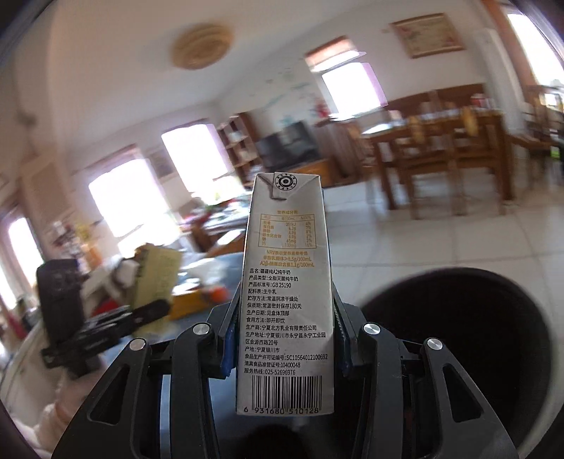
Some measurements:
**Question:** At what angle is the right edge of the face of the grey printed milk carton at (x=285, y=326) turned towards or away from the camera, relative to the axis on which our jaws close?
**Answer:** Towards the camera by 1°.

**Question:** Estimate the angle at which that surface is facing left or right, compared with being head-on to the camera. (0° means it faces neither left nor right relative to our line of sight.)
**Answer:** 0°.

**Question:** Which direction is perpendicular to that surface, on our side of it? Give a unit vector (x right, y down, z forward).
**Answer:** (-0.01, -0.55, -0.84)

